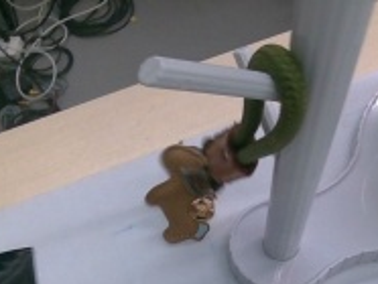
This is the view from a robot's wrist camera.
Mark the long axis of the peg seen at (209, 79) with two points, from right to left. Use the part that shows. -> (278, 88) and (139, 70)
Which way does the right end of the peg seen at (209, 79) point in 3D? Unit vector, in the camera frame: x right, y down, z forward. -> [0.78, 0.01, 0.63]
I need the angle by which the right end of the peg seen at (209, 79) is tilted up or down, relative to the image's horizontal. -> Down by 8 degrees
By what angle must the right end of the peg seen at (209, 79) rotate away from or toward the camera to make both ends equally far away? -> Turn it toward the camera by 42 degrees
